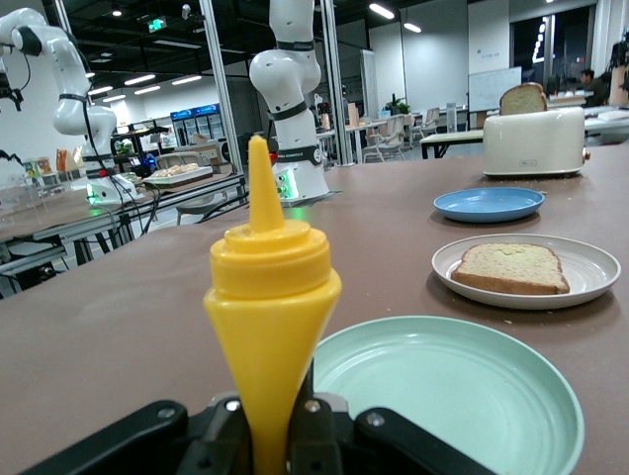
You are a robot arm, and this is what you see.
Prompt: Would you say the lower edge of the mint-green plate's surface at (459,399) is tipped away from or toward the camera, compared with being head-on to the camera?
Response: Toward.

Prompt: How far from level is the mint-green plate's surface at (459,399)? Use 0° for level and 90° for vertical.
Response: 2°.

